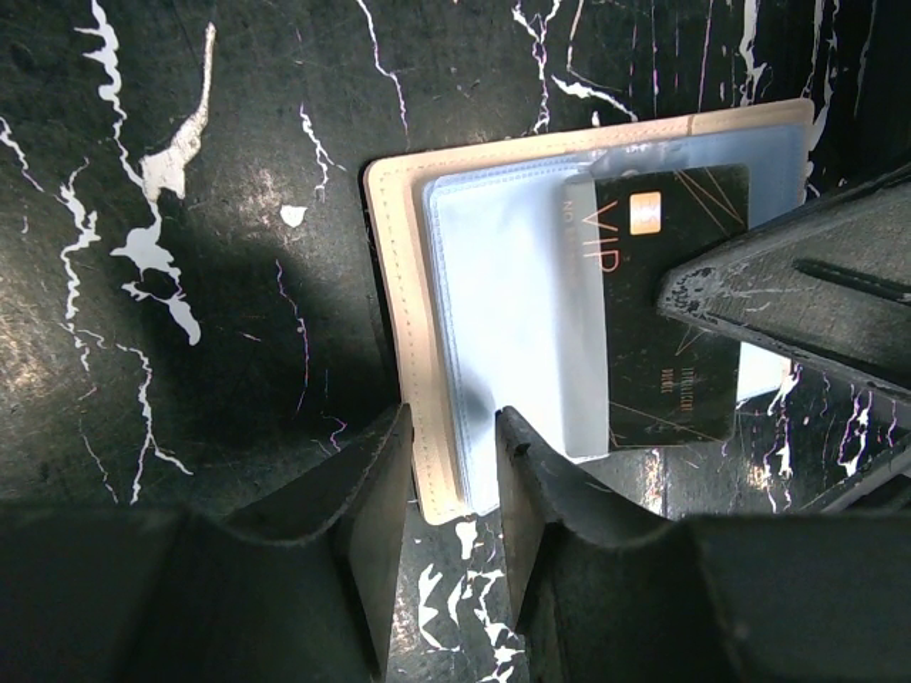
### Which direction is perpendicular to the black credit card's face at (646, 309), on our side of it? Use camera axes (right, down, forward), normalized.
x=-0.05, y=0.33, z=-0.94

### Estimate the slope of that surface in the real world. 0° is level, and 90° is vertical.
31 deg

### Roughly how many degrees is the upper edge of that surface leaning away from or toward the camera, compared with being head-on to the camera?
17 deg toward

